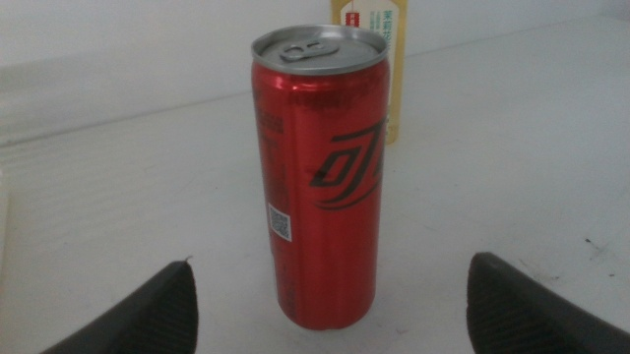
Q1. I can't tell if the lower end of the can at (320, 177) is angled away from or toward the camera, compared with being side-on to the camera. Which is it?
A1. Away.

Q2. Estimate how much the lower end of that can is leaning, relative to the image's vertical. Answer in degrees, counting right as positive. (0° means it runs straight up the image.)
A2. 2

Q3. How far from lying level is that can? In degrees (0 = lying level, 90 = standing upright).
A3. 88 degrees.

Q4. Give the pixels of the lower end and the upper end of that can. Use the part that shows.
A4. (325, 329) and (316, 25)

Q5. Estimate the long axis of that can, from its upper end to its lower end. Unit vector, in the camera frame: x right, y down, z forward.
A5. [0.03, 0.82, 0.57]

